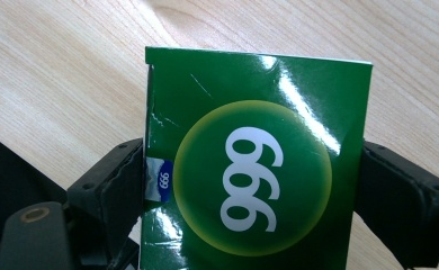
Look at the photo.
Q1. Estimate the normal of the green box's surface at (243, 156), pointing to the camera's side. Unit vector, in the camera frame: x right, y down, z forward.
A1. x=-0.04, y=0.11, z=-0.99

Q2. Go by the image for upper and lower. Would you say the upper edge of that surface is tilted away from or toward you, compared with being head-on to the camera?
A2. toward me

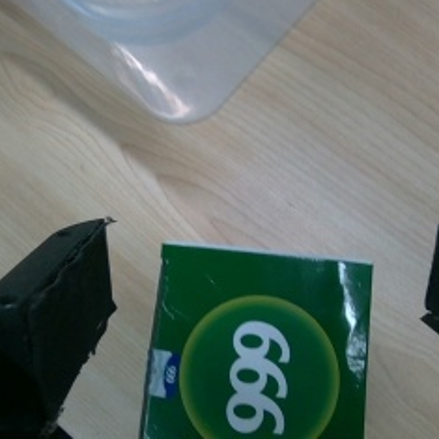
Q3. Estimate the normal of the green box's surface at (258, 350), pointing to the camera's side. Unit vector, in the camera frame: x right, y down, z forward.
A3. x=-0.08, y=-0.11, z=-0.99

